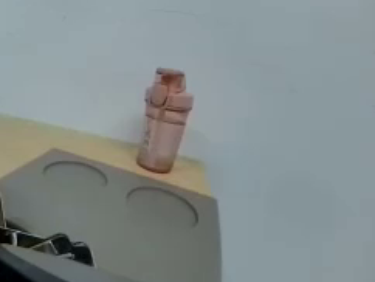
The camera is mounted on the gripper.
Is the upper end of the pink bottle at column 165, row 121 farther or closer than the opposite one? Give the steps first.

Ends: upper column 173, row 69; lower column 154, row 172
Axis, lower to upper (right, down, forward): [0.23, -0.93, -0.30]
Result: closer

